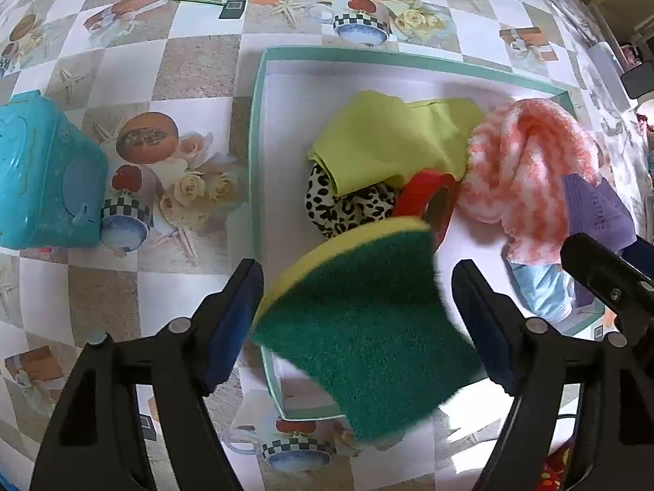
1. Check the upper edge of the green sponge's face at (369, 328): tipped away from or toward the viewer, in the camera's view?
Toward
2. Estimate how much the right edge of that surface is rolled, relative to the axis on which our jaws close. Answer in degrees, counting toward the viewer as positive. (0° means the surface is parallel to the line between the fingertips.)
-4
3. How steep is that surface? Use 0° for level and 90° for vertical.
17 degrees
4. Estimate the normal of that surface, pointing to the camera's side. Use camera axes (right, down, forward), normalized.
[-0.01, 0.21, -0.98]
